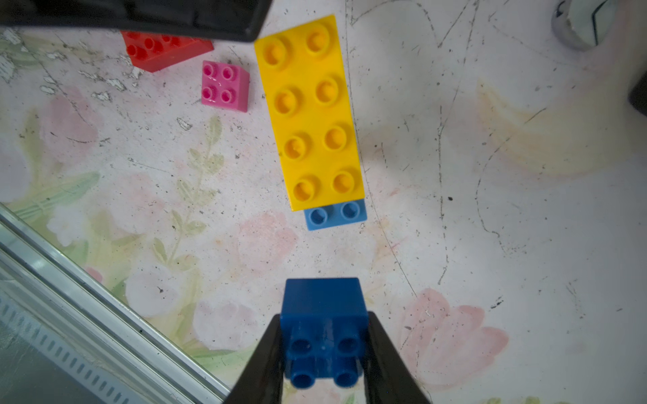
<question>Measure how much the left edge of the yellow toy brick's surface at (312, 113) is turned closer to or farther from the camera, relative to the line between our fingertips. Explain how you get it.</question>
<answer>Normal (right, down, forward): (-0.07, 0.23, -0.97)
Line between the fingertips: (1.00, 0.01, 0.01)
Result: farther from the camera by 4°</answer>
